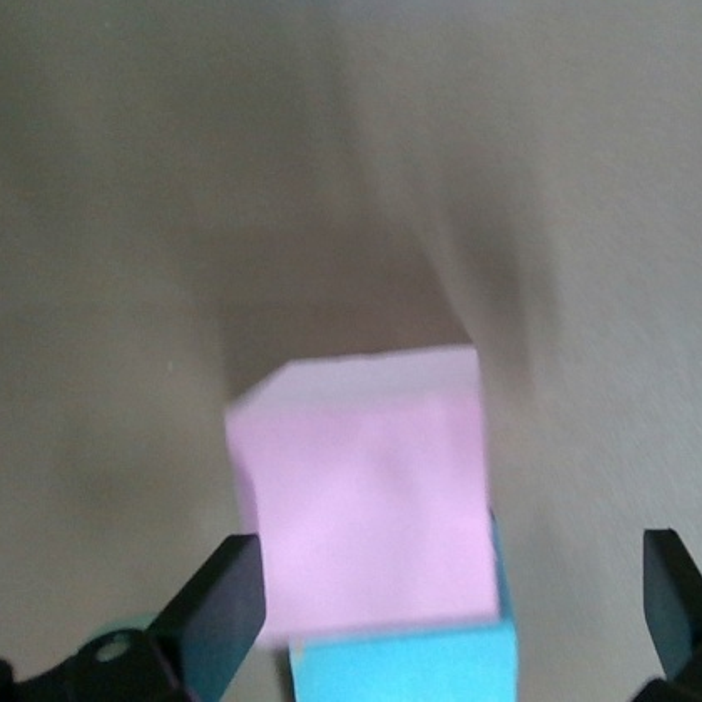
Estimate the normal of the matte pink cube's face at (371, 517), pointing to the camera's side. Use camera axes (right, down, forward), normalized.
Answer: (-0.12, 0.20, -0.97)
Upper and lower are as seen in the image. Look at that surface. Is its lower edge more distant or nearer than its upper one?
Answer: more distant
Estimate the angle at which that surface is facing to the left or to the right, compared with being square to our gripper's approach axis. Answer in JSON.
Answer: {"direction": "right", "degrees": 5}
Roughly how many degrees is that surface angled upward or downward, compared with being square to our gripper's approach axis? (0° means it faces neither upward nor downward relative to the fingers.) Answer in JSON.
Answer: {"direction": "down", "degrees": 1}
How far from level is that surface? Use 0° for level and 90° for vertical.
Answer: 5°
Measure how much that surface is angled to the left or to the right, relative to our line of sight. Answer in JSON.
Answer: {"direction": "left", "degrees": 5}
